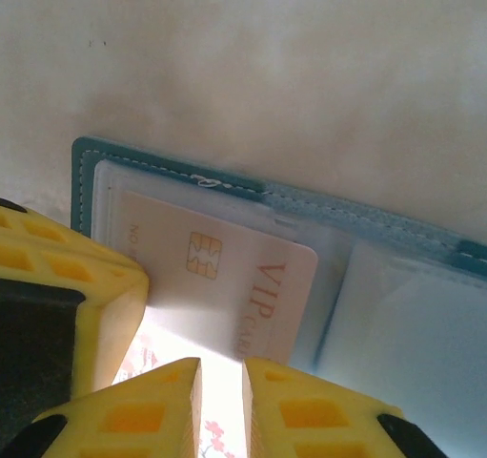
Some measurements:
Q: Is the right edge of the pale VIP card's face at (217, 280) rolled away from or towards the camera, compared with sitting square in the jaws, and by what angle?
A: 23° towards.
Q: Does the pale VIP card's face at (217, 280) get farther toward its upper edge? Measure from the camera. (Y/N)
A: N
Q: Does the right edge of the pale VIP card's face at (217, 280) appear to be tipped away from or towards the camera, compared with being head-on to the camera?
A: Towards.
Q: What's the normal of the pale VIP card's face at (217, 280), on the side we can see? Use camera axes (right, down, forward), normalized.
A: x=-0.33, y=0.30, z=-0.90
